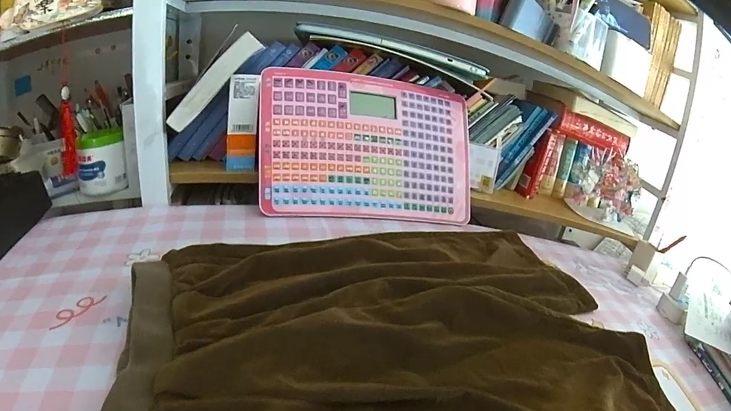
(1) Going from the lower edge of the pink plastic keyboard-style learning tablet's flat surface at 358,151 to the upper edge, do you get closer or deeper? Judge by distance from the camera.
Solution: Deeper.
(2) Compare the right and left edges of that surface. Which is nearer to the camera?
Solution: The left edge.
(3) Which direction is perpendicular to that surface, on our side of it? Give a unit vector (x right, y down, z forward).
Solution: [0.34, -0.09, -0.93]
